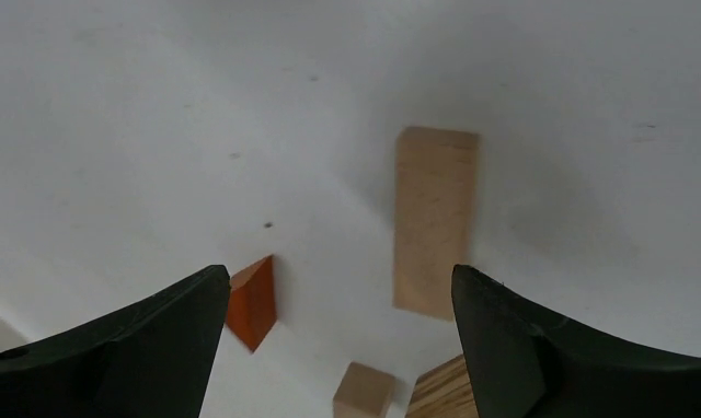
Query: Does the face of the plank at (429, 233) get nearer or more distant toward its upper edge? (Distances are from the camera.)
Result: nearer
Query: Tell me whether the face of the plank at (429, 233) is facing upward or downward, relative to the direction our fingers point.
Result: upward
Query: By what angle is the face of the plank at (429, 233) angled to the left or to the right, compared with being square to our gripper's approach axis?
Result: to the left by 23°
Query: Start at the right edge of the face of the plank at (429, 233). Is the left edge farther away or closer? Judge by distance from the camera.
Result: farther away
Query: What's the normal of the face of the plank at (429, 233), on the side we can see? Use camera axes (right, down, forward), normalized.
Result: x=-0.38, y=0.48, z=-0.79
